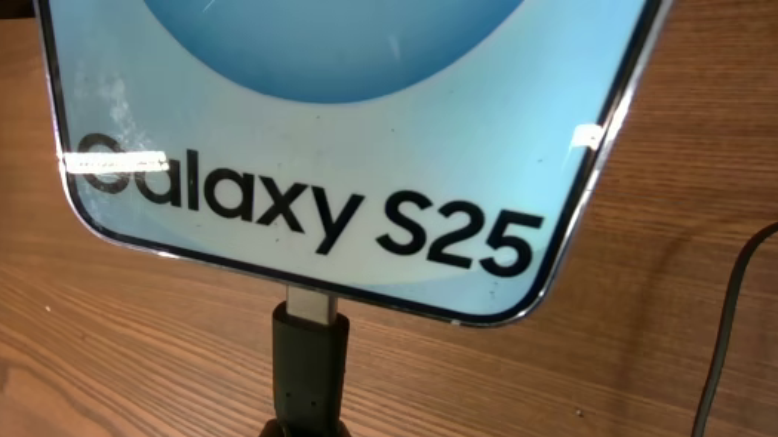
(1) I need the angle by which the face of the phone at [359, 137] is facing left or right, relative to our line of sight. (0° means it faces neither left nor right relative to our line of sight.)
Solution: Left by 10°.
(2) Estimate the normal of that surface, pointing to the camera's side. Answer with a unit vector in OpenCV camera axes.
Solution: (-0.11, 0.29, -0.95)
